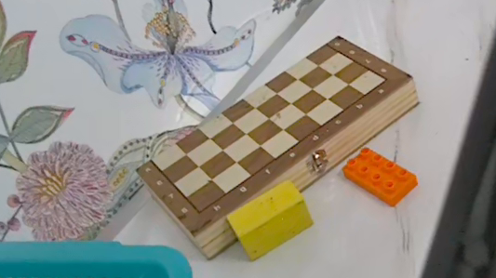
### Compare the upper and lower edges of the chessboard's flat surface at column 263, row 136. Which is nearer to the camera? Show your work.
Normal (right, down, forward): x=-0.35, y=-0.75, z=-0.56
Result: lower

